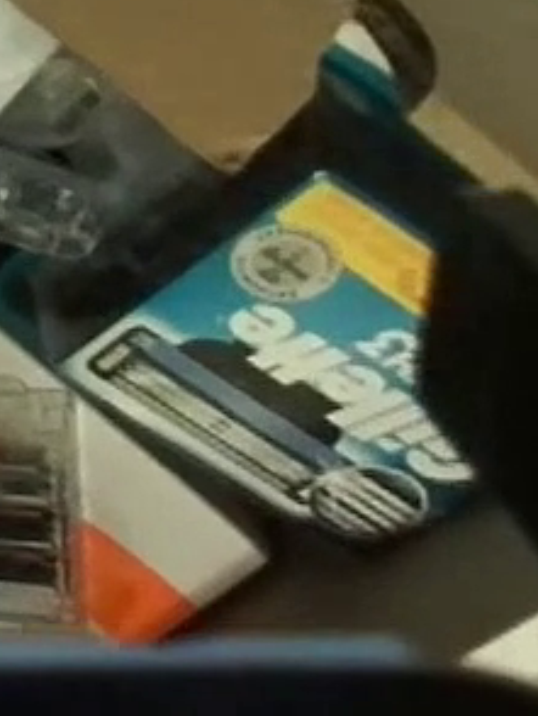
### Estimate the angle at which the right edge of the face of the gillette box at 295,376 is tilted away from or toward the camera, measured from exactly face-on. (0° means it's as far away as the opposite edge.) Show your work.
Normal (right, down, forward): [0.06, 0.71, -0.70]
Result: Away from the camera by 5 degrees

